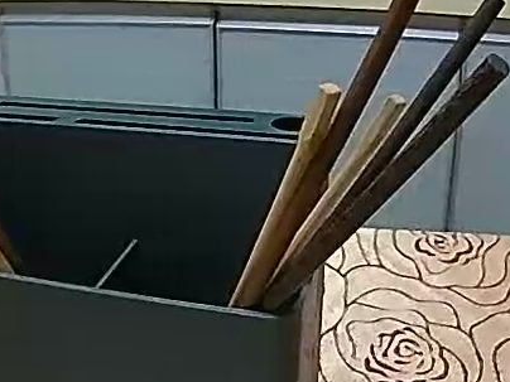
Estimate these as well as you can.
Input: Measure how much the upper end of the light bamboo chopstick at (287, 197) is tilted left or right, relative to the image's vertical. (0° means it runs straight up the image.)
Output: Right by 21 degrees.
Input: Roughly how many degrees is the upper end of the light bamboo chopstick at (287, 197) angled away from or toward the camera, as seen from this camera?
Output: Toward by 33 degrees.
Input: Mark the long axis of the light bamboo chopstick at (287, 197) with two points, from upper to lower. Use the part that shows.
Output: (331, 83) and (243, 311)
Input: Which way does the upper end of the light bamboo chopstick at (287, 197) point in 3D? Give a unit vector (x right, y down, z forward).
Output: (0.28, -0.80, -0.53)
